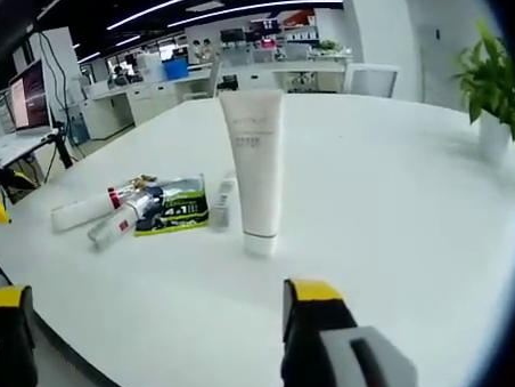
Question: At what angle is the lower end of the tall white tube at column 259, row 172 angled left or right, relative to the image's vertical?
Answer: right by 4°

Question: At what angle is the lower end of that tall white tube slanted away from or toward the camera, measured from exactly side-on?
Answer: away by 28°

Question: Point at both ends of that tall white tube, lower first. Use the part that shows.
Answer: column 260, row 255 and column 249, row 89

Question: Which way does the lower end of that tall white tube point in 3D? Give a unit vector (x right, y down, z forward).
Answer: x=0.05, y=0.87, z=0.49

